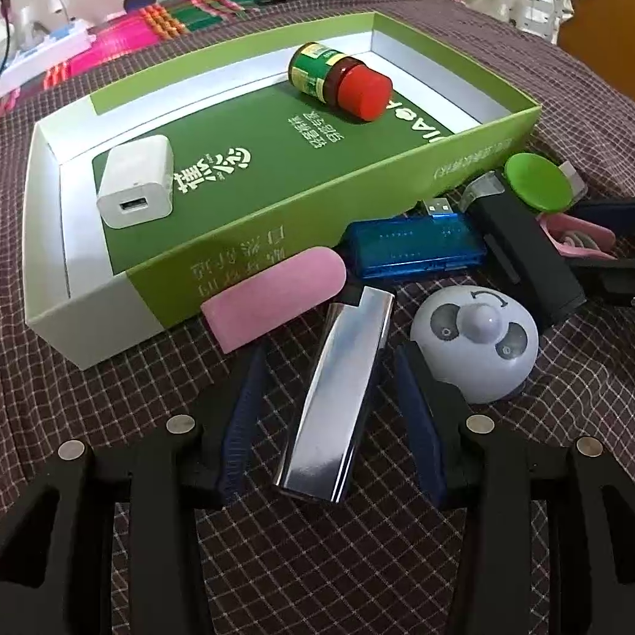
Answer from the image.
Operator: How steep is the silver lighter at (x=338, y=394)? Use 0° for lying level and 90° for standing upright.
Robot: 1 deg
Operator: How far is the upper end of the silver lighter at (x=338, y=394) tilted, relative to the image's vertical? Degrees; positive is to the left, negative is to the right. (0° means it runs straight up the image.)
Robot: -17
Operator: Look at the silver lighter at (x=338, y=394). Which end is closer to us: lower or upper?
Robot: lower
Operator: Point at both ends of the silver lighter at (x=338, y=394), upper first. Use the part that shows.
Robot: (x=369, y=286) and (x=304, y=499)
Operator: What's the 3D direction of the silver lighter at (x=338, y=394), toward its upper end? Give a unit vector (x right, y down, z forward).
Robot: (0.30, -0.87, 0.40)
